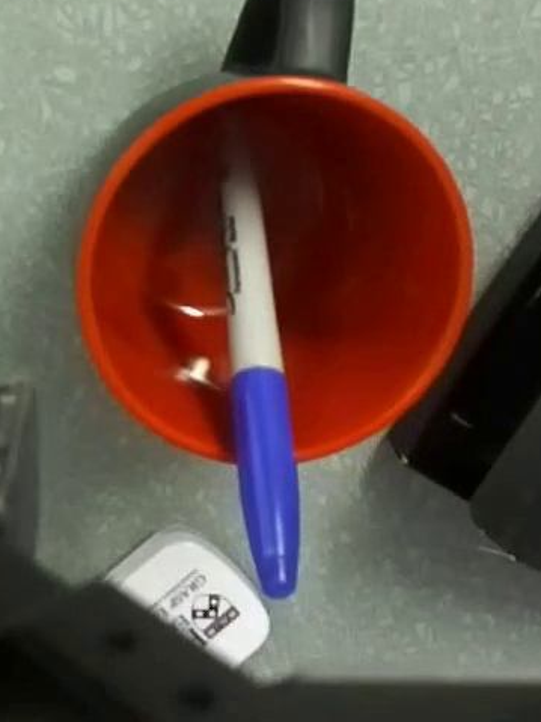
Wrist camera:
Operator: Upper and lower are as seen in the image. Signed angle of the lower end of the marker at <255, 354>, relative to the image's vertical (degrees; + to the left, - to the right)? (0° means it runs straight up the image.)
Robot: -5
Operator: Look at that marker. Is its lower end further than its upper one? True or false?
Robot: False
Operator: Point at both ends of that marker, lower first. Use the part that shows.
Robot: <276, 598> and <234, 119>
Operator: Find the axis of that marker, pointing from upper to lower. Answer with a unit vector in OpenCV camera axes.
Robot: (0.08, 0.87, -0.49)
